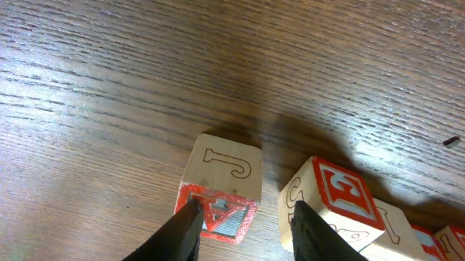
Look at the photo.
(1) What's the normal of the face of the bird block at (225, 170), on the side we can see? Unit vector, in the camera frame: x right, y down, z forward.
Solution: [0.22, -0.75, -0.62]
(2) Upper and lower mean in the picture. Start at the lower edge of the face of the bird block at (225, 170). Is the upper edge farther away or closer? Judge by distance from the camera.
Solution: Farther away
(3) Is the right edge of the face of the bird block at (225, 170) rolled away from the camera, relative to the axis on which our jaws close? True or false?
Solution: True
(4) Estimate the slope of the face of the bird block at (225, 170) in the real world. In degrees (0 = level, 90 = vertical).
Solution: 87 deg
